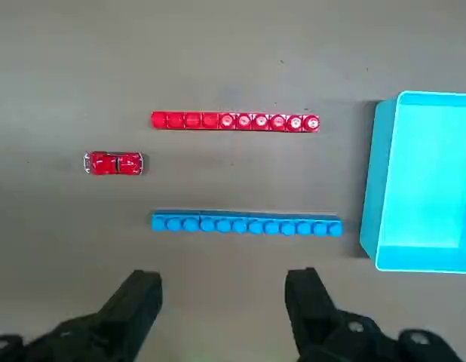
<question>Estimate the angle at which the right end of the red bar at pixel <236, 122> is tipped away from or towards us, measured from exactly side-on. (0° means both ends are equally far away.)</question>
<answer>3 degrees away</answer>
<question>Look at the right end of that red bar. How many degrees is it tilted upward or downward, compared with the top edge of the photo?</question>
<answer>1 degree down</answer>
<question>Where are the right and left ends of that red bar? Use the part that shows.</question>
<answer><319, 123> and <151, 120></answer>
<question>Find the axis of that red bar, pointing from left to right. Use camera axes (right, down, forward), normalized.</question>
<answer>(1.00, 0.00, 0.04)</answer>
